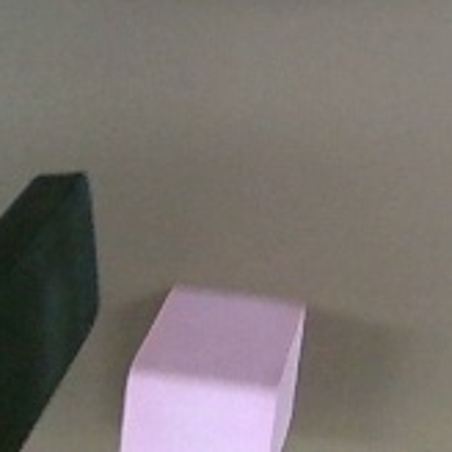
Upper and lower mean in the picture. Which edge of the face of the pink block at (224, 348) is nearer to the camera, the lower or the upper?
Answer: lower
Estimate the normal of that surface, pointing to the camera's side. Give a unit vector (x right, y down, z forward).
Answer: (0.04, -0.85, -0.52)
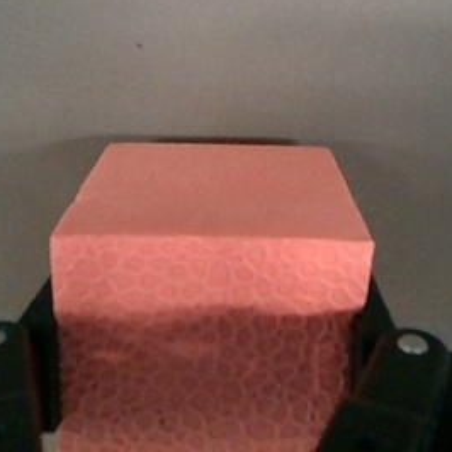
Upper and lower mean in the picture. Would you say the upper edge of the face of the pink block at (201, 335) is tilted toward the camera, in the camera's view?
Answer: yes
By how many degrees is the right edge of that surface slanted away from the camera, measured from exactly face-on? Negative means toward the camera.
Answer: 1
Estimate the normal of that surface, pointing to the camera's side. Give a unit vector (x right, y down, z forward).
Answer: (0.04, 0.41, -0.91)
